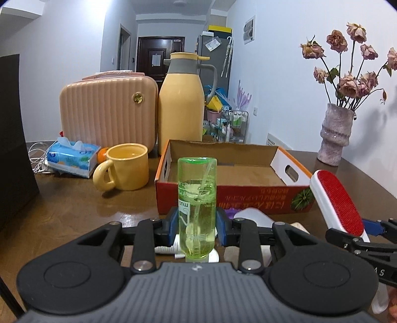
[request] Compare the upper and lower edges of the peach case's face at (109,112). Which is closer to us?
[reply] the upper edge
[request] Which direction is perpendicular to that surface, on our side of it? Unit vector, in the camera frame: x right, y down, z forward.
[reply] x=0.15, y=0.42, z=-0.90
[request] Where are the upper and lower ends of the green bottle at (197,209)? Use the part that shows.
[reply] (197,157) and (197,261)
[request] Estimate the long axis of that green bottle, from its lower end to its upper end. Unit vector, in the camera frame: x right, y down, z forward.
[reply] x=0.00, y=-1.00, z=-0.05
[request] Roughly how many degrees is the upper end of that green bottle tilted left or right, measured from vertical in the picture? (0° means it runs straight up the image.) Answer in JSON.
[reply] {"direction": "none", "degrees": 0}
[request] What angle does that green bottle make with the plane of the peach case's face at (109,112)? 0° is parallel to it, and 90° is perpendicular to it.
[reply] 22°
